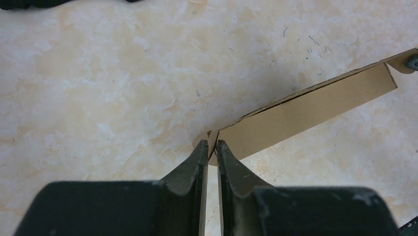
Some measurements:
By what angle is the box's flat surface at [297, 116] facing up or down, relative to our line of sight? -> Up by 2°
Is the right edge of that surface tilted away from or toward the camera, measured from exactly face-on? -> Away from the camera
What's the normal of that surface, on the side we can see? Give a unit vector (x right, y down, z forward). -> x=0.25, y=-0.02, z=-0.97
